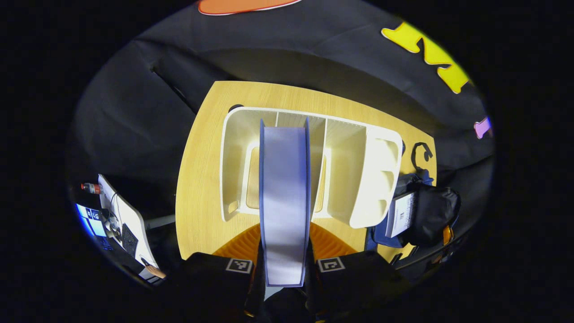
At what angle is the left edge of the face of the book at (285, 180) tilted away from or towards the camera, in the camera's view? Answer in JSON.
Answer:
{"direction": "towards", "degrees": 1}
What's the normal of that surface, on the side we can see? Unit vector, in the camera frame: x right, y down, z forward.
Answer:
(0.03, -0.10, -0.99)
